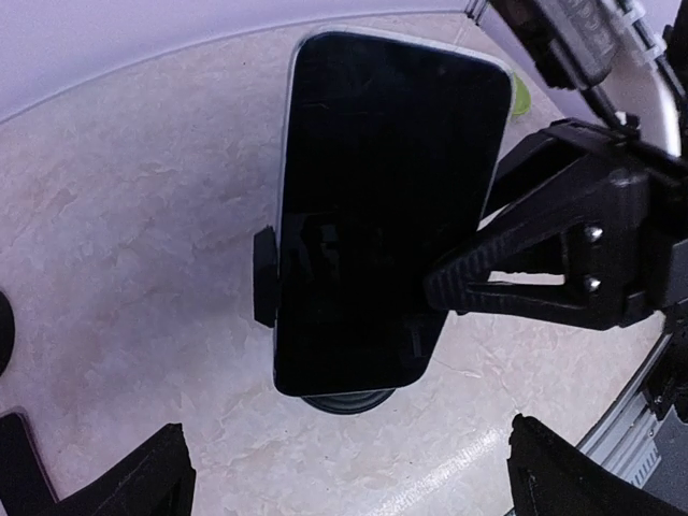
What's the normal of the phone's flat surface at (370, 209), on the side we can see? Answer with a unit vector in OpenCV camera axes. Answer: (0.13, 0.52, -0.84)
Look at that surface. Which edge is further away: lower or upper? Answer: Lower
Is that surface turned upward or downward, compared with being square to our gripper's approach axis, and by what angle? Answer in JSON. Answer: {"direction": "down", "degrees": 6}
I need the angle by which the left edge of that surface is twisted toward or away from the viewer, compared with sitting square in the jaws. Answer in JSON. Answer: {"direction": "toward", "degrees": 7}
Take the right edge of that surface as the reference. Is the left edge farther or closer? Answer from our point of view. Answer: Closer
